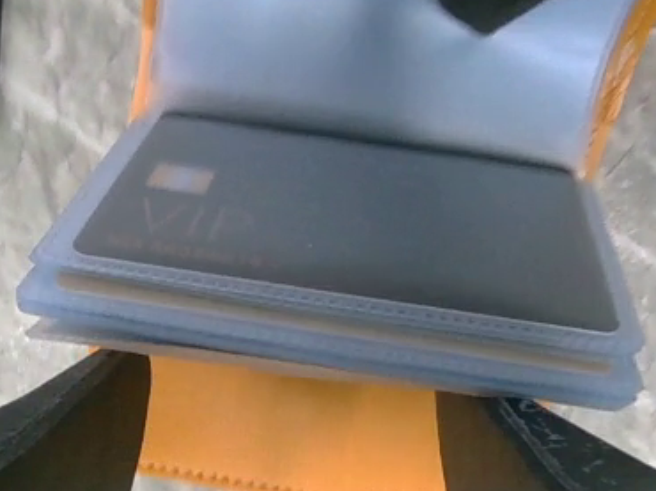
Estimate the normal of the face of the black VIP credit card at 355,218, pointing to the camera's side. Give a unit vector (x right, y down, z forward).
[0.10, -0.81, -0.57]
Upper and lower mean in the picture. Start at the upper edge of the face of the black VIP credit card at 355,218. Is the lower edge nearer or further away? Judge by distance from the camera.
Nearer.
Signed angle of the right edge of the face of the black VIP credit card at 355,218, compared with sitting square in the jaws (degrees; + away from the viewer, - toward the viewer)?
5
